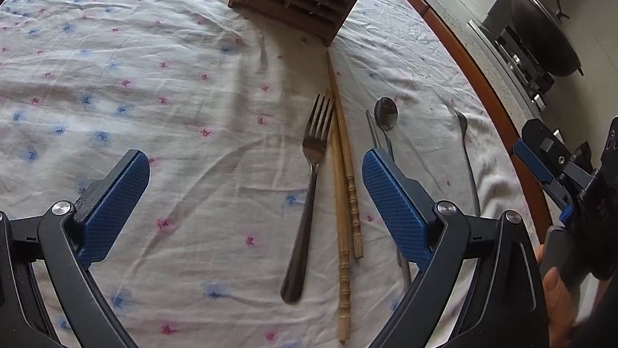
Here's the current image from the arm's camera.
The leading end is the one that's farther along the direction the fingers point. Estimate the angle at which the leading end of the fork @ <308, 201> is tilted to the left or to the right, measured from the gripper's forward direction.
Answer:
to the right by 15°
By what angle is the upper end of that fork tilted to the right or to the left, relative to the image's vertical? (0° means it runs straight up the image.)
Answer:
to the right by 8°
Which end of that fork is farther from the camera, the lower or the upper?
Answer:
the upper end
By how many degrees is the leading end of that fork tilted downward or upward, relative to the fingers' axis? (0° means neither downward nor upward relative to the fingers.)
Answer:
upward by 26°
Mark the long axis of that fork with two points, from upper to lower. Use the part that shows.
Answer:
<320, 94> and <289, 304>
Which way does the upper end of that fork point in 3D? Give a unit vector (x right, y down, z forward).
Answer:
x=0.10, y=-0.86, z=0.49
